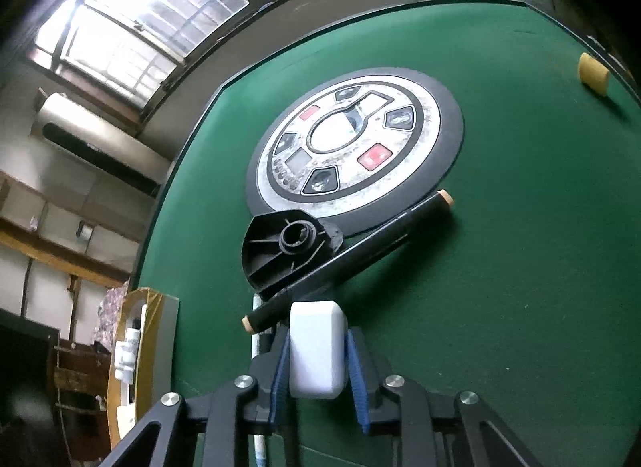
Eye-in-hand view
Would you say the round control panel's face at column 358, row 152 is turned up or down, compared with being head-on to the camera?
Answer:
Up.
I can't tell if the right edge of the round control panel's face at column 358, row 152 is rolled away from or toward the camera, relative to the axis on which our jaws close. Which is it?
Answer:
Toward the camera.
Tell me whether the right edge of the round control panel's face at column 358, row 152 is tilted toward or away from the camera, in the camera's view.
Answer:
Toward the camera.
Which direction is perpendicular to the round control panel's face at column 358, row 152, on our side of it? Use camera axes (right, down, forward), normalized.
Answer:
[-0.50, -0.41, -0.76]
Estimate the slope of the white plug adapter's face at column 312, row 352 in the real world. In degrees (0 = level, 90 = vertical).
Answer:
21°.
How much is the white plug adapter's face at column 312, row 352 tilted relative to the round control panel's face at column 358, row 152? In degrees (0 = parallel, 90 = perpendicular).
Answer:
21°.
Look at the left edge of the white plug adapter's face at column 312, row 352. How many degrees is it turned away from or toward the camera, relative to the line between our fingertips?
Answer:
Away from the camera by 9°.
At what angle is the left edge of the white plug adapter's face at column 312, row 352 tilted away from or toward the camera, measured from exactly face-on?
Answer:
Away from the camera by 11°.
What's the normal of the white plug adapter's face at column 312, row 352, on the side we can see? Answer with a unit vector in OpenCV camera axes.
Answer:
[-0.15, -0.49, -0.86]
